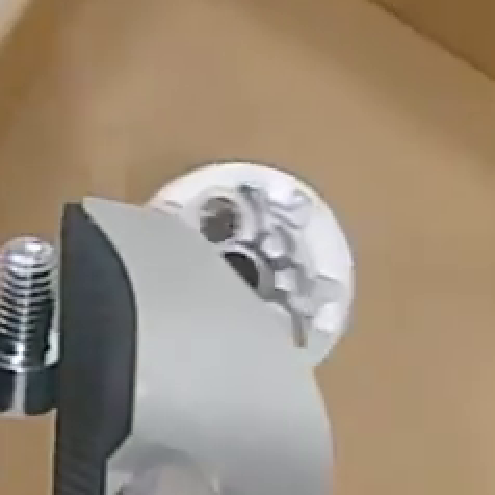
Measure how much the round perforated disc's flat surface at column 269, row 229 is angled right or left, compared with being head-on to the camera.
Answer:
left by 1 degree
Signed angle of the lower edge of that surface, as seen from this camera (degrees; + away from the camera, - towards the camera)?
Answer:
-7
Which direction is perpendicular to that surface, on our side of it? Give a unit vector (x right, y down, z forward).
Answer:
x=-0.04, y=-0.10, z=-0.99
